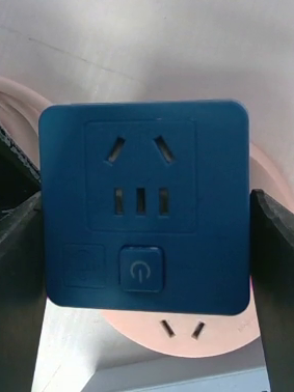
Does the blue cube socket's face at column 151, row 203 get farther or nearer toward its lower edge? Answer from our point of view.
farther
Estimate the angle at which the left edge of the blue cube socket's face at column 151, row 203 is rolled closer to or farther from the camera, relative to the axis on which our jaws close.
8° farther from the camera
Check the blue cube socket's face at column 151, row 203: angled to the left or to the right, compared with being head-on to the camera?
to the left
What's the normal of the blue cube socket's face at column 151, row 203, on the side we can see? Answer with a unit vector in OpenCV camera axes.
(-0.15, 0.18, -0.97)
